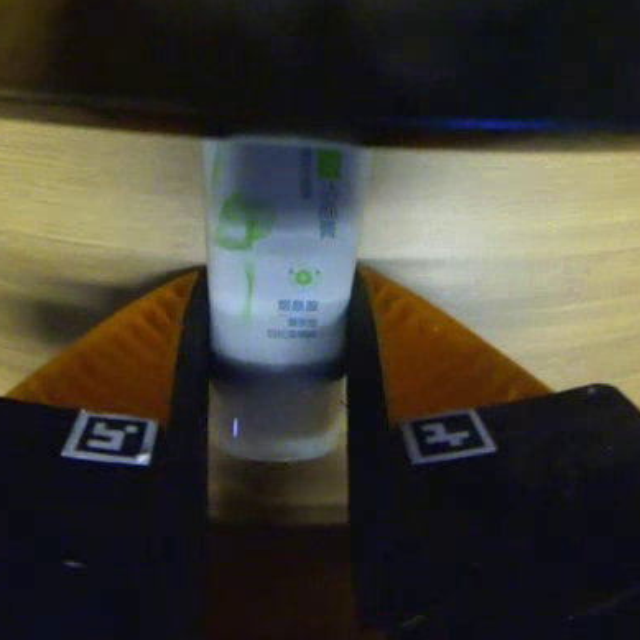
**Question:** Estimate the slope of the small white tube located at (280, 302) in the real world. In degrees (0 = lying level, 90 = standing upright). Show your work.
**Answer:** Ends: upper (279, 140); lower (281, 460)
Axis, lower to upper (right, down, forward): [0.01, -0.87, -0.48]
Up: [0.06, 0.40, -0.91]
Result: 5°

